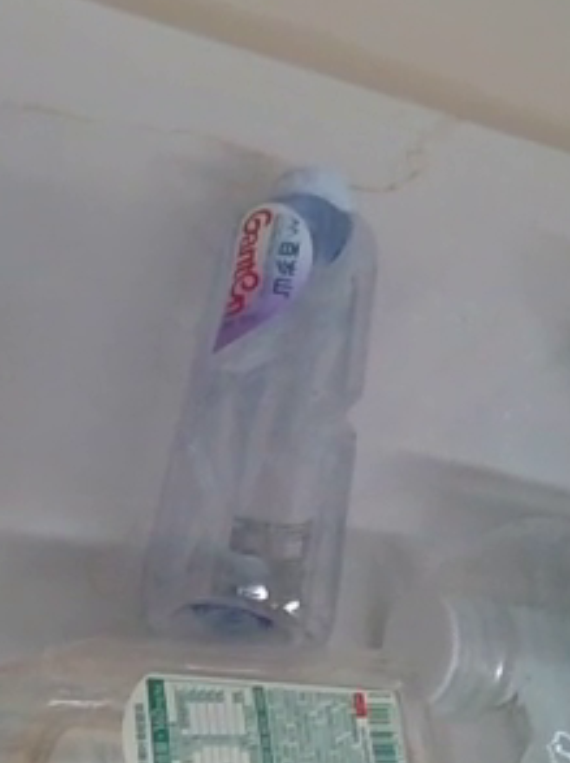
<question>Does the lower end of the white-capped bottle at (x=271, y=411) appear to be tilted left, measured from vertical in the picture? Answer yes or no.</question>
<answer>yes</answer>
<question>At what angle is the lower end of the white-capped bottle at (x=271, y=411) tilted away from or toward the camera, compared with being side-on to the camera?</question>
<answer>toward the camera by 33 degrees</answer>
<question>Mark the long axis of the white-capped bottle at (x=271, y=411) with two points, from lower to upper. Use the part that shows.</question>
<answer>(x=223, y=649) and (x=319, y=170)</answer>
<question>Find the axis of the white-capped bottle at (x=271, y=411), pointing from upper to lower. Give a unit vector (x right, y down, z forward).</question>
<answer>x=-0.16, y=0.83, z=-0.54</answer>
